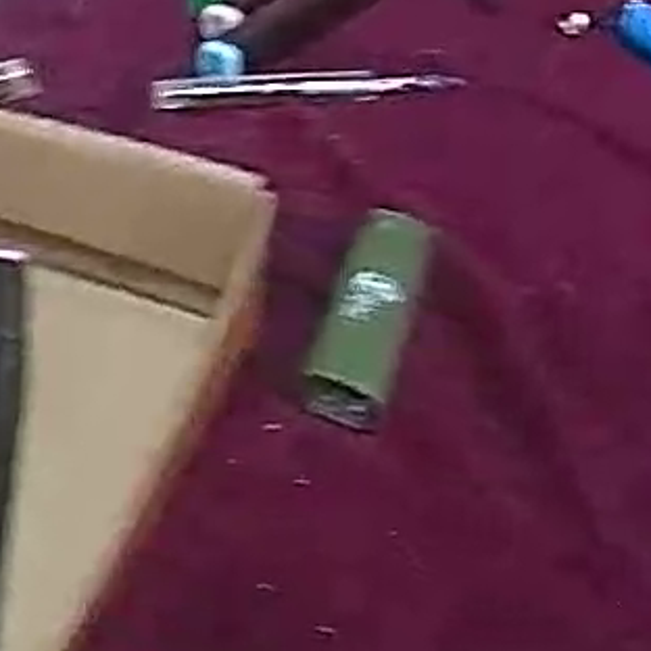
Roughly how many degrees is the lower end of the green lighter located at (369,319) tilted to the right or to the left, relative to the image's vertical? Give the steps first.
Ends: lower (332,424); upper (402,211)
Result: left by 18°
